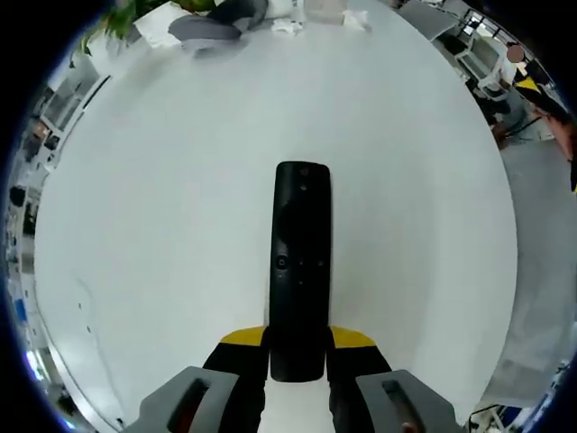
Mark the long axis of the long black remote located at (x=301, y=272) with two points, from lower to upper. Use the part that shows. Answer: (x=295, y=382) and (x=306, y=161)
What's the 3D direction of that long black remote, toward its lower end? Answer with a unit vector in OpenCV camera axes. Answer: [-0.06, 0.97, -0.22]
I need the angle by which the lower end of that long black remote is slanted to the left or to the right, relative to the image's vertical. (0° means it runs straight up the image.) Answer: To the left by 3 deg.
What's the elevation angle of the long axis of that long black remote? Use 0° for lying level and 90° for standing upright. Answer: 1 deg.
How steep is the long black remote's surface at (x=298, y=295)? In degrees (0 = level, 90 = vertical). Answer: 2 deg.
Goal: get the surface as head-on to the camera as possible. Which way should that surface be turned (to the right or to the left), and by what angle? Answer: Turn it to the left by 4 deg.
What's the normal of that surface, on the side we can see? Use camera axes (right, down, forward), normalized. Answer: [0.01, -0.22, -0.97]
